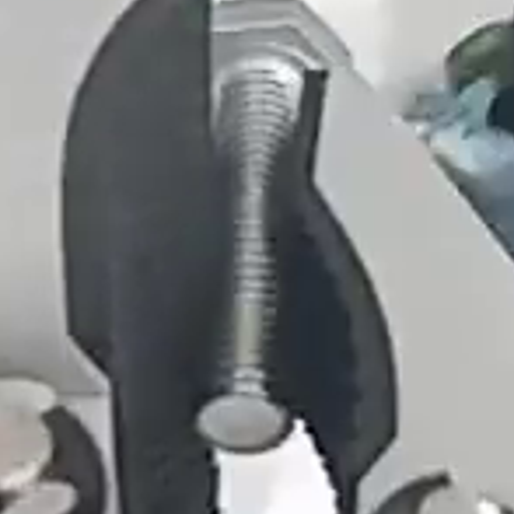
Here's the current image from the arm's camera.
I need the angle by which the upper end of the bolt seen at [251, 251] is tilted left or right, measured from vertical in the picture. 2 degrees right.
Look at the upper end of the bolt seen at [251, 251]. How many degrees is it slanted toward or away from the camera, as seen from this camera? 5 degrees away.
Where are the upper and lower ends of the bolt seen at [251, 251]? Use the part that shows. [258, 52] and [244, 454]
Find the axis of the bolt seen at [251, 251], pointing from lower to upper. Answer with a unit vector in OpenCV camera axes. (0.04, -1.00, 0.09)
